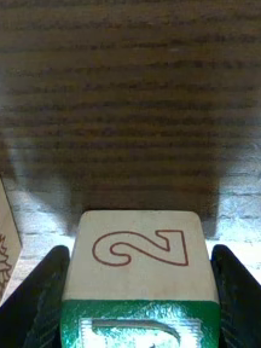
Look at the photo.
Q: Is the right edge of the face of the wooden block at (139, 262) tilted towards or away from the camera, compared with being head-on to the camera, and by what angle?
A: 0 degrees
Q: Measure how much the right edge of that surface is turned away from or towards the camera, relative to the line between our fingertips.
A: towards by 1 degree
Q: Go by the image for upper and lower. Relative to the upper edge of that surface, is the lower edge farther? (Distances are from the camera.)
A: no
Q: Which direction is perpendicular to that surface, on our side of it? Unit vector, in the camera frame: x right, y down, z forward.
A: (-0.01, -0.87, -0.49)
